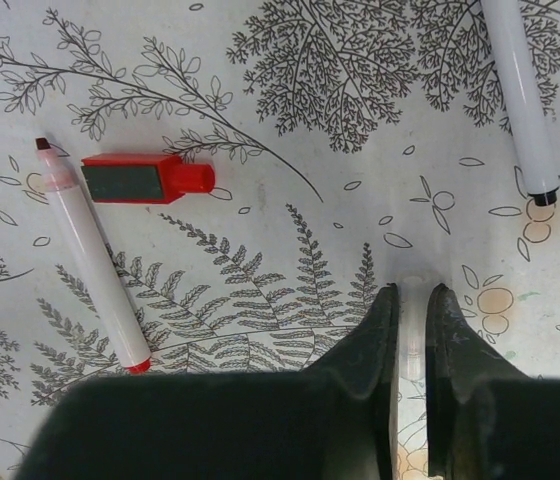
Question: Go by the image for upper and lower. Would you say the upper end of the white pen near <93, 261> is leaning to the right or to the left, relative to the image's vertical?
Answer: to the left

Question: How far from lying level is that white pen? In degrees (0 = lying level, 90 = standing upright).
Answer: 0 degrees

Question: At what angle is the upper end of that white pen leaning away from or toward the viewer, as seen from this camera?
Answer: 17 degrees toward the viewer

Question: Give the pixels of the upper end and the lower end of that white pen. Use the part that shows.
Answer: <37, 138> and <143, 372>

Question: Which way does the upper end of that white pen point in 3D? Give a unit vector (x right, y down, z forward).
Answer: (-0.22, -0.92, -0.33)

